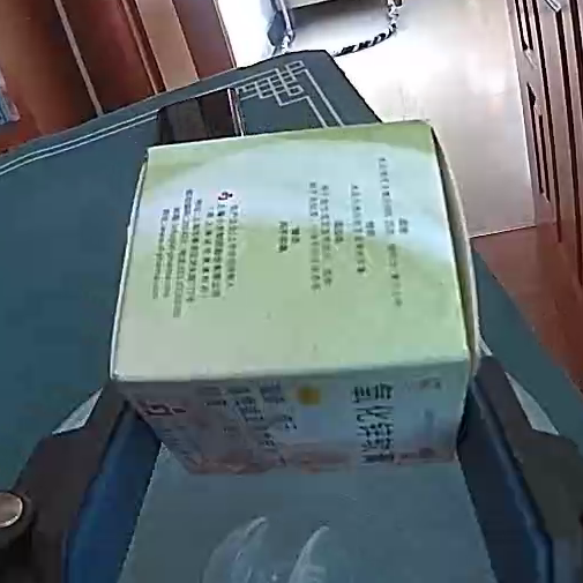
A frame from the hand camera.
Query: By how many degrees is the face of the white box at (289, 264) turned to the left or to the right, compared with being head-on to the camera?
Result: 10° to the left
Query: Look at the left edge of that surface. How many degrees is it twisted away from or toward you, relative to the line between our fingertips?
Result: 8° away from me
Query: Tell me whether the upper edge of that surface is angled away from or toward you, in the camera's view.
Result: Away from me
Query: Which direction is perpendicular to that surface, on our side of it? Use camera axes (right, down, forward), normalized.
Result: (-0.15, -0.45, -0.88)
